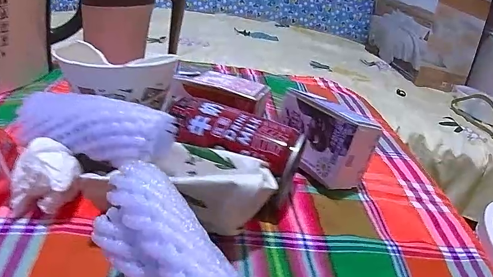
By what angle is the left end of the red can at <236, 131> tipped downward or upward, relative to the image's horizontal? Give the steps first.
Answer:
Ends: left <167, 111>; right <303, 154>
Result: 18 degrees up
